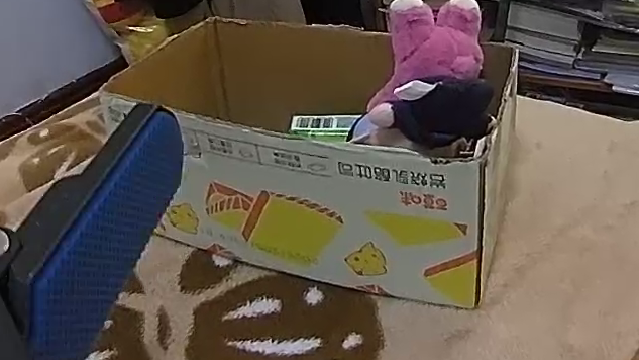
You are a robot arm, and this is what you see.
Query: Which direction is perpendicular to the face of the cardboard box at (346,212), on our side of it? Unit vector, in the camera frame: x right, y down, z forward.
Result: (-0.37, 0.60, -0.71)
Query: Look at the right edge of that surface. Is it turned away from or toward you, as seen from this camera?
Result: toward
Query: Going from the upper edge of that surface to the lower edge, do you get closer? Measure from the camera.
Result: no
